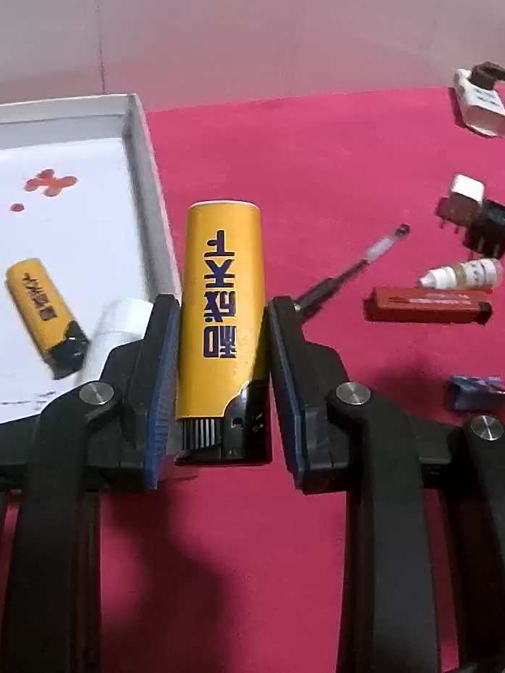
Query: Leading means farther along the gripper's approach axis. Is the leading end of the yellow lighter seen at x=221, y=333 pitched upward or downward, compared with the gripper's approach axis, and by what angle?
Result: 40 degrees upward
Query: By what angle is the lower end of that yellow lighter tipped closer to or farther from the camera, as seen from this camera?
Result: 20 degrees closer to the camera
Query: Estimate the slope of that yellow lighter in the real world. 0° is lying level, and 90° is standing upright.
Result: 16 degrees
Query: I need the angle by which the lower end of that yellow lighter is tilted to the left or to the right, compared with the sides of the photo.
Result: 0 degrees
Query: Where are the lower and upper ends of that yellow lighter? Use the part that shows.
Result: x=220, y=464 and x=221, y=201
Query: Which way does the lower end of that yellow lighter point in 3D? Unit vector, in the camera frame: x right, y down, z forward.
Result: x=0.03, y=0.95, z=-0.31
